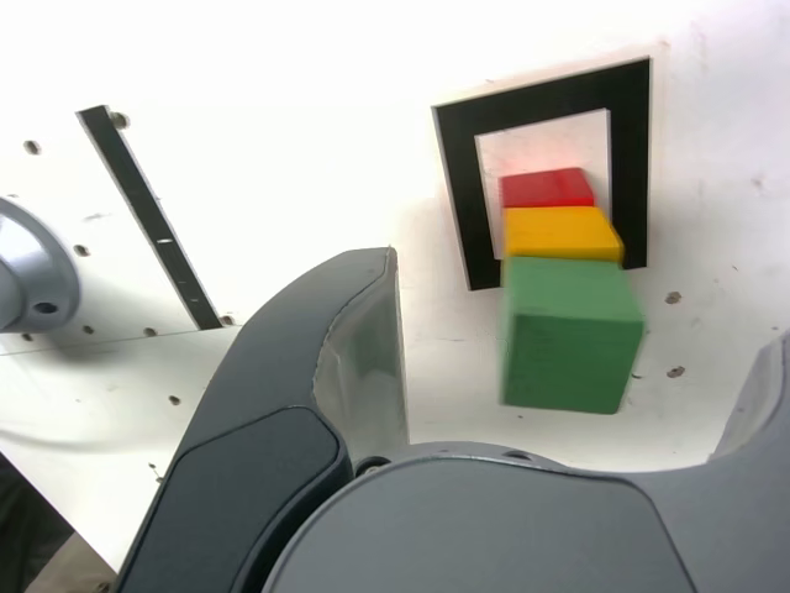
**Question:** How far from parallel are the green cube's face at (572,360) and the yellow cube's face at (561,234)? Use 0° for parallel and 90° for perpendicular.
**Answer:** 88 deg

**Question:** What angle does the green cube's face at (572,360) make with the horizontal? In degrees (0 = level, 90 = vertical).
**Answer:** 3 deg

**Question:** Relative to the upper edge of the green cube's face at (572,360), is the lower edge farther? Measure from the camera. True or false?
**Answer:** True

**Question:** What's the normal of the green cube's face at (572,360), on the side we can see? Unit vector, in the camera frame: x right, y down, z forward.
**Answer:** [-0.18, 0.51, -0.84]

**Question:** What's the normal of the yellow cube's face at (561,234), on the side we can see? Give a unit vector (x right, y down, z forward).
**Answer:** [-0.11, -0.84, -0.54]

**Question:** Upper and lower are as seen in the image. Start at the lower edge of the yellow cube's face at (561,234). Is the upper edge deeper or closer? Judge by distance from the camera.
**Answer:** Deeper

